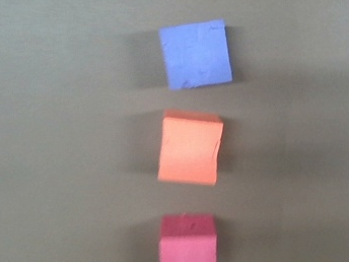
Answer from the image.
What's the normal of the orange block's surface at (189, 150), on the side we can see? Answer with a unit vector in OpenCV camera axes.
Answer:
[-0.04, 0.20, -0.98]
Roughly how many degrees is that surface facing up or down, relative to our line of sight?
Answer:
15° down
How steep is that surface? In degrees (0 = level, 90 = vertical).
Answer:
2°
